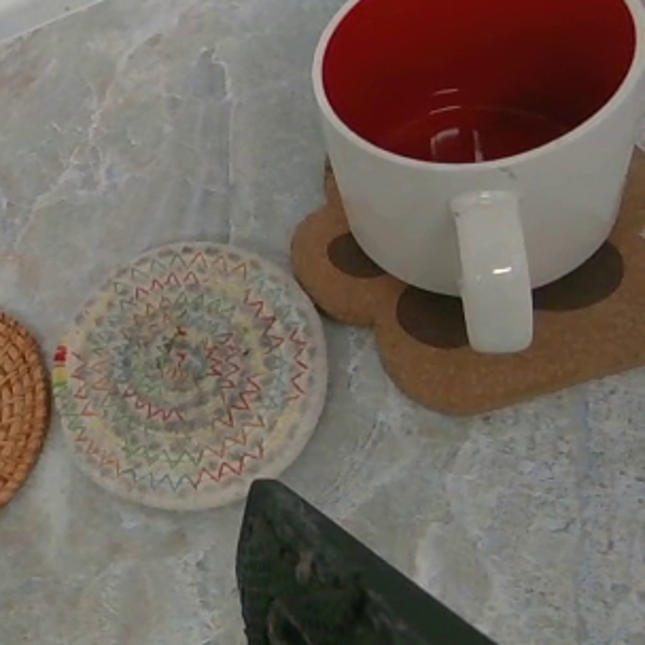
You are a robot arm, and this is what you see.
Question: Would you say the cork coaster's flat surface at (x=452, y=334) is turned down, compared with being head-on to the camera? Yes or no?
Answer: No

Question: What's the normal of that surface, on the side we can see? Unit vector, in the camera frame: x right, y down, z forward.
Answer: [-0.13, -0.44, -0.89]

